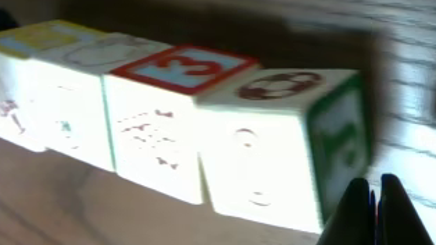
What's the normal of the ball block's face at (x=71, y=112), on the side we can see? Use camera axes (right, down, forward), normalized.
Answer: x=-0.63, y=0.38, z=-0.68
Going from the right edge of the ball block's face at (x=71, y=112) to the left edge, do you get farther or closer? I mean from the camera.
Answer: Farther.
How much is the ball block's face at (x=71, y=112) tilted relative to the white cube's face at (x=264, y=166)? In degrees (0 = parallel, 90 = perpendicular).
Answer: 2 deg.
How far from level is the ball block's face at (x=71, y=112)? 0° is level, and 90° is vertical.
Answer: 1 deg.
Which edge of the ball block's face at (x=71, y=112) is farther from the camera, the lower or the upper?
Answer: Lower.
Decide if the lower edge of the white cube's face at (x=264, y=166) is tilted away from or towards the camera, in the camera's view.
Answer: Away.
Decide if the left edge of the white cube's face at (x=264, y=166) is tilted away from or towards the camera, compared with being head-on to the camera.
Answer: Away.
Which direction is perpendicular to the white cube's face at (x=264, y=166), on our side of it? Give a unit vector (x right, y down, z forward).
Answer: x=-0.61, y=0.40, z=-0.68
